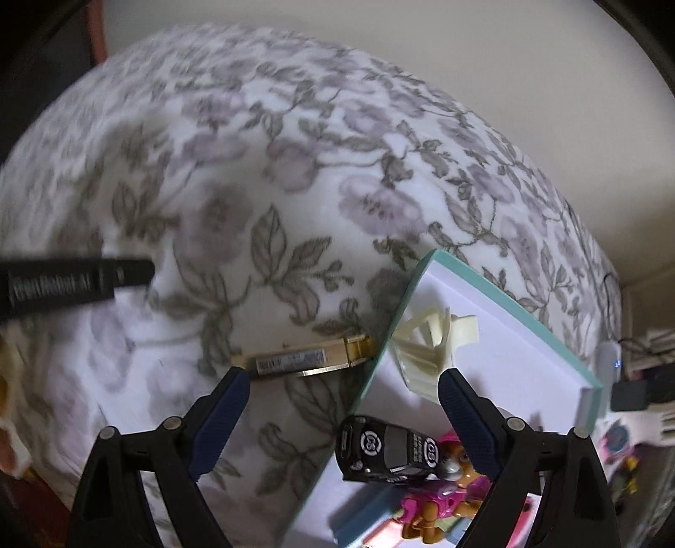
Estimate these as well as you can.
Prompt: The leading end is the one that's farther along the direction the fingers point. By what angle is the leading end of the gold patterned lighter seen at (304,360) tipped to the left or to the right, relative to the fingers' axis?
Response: 74° right

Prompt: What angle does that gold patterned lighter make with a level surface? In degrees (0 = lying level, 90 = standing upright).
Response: 1°

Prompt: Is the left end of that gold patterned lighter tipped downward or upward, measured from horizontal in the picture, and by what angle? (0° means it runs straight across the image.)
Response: 9° down

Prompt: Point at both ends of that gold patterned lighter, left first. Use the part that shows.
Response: (232,369) and (377,347)

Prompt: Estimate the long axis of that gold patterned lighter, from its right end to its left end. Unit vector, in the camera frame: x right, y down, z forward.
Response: (-0.96, 0.10, -0.25)

